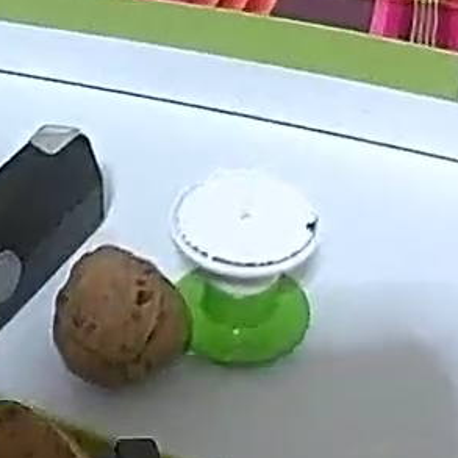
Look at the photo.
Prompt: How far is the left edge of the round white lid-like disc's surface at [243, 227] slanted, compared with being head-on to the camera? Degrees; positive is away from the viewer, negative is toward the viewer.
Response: -3

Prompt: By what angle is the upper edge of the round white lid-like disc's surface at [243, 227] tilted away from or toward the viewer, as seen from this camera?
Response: 47° away.

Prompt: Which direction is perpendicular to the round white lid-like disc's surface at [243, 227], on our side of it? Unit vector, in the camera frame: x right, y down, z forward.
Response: (0.03, -0.73, -0.68)

